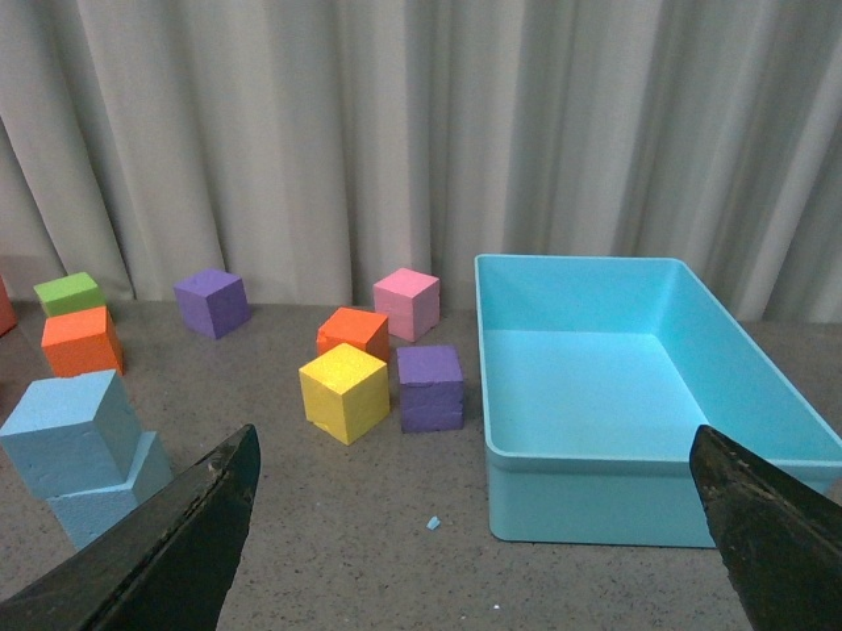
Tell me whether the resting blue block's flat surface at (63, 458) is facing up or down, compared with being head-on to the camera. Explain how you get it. Normal (right, down, forward): (0.24, 0.51, -0.82)
Result: Down.
